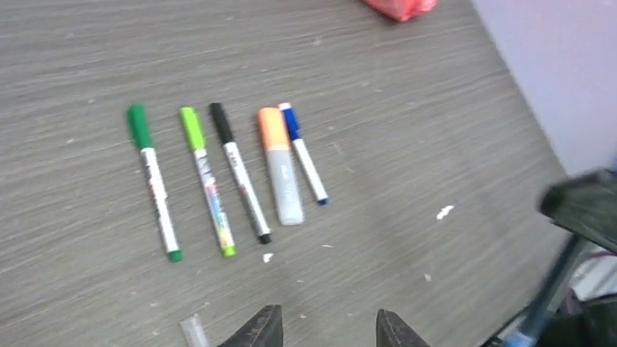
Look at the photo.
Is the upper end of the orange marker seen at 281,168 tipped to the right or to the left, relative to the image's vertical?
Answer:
left
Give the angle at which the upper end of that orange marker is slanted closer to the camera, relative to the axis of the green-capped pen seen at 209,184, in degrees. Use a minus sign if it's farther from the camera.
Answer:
0
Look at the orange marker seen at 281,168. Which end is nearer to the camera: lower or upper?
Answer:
lower
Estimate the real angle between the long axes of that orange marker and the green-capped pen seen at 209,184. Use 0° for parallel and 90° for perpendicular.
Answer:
7 degrees
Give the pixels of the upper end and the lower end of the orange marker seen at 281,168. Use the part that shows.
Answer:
269,107 and 292,225
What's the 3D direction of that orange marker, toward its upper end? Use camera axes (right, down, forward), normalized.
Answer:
(-0.18, -0.92, 0.33)
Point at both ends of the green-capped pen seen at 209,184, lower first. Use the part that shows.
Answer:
231,256 and 186,106
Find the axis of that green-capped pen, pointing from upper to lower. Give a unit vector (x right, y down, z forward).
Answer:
(0.30, 0.89, -0.33)
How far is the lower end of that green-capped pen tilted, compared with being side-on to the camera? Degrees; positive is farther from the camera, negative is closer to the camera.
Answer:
-22
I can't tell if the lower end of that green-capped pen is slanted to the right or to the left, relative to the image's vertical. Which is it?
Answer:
right
